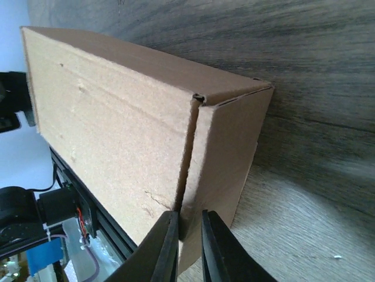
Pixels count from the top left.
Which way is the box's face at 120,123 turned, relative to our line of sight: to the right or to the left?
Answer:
Left.
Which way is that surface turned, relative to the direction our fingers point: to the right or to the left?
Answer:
Left.
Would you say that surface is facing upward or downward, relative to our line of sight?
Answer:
Down.
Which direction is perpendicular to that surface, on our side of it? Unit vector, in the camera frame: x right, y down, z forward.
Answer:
(-0.69, 0.24, -0.68)
